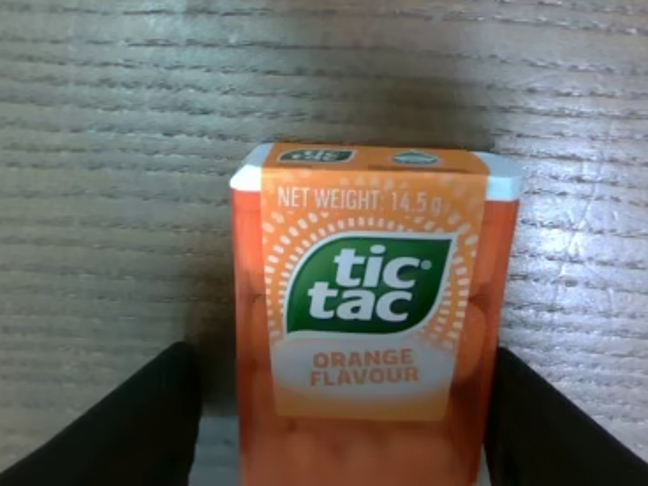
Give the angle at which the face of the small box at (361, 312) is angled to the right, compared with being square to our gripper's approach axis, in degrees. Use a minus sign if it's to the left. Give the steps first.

Normal (right, down, forward): (-0.03, 0.35, -0.94)
Fingers: (0.07, -0.56, 0.83)
Result: 3

